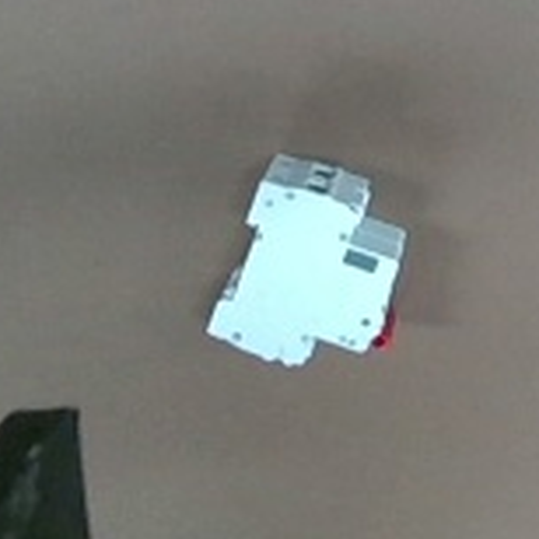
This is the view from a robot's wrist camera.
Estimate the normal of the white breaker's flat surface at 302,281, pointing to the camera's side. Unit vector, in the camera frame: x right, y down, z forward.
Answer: (-0.18, 0.38, -0.91)
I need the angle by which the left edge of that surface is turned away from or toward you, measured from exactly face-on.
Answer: 10° away from me
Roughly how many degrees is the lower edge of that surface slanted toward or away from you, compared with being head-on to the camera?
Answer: 23° away from me
